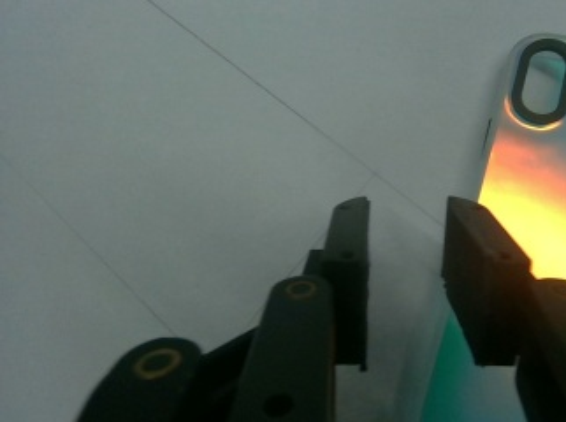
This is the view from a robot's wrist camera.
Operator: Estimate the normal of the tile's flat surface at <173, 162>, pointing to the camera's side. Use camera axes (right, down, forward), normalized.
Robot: x=-0.33, y=-0.18, z=-0.93
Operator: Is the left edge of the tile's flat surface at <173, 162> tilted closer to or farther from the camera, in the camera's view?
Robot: Farther.
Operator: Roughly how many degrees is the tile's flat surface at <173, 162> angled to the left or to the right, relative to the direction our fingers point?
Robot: 8° left.
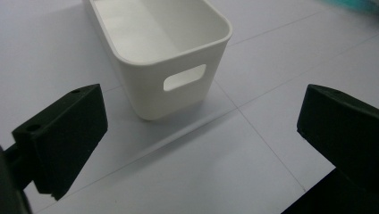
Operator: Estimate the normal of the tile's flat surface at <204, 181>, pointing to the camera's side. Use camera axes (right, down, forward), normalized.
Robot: x=0.09, y=-0.53, z=-0.84
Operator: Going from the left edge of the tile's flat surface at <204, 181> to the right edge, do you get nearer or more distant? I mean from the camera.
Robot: More distant.
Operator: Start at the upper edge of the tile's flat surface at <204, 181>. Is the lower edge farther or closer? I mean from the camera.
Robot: Closer.
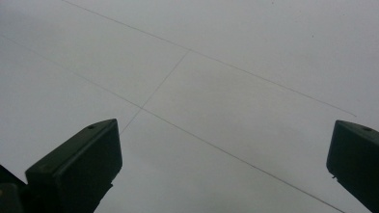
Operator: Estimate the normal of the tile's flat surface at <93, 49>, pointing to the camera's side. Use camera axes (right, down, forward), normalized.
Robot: x=-0.09, y=-0.51, z=-0.85
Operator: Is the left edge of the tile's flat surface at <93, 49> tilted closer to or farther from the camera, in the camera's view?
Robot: Farther.
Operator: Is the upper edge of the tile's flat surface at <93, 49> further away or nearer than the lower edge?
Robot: Further away.
